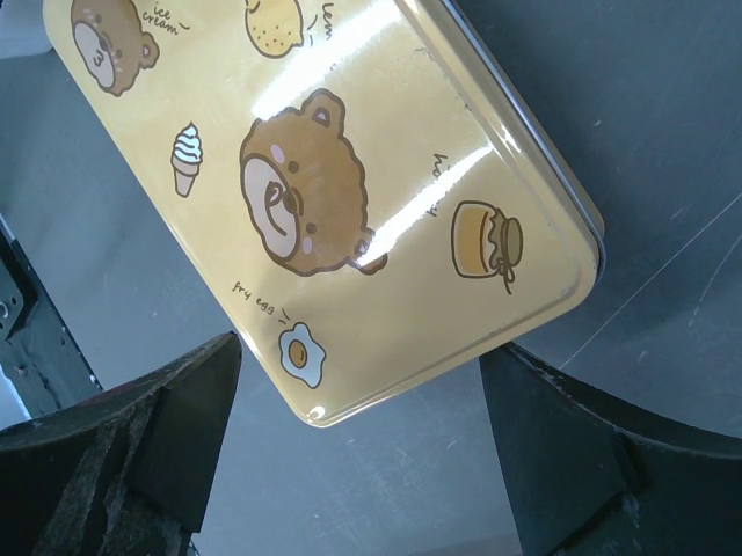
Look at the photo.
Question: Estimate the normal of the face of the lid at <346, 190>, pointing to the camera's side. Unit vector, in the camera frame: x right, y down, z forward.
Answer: (-0.44, 0.26, -0.86)

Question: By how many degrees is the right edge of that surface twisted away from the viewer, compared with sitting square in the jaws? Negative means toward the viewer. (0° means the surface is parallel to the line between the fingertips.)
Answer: -26

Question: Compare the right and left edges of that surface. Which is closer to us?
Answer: Right

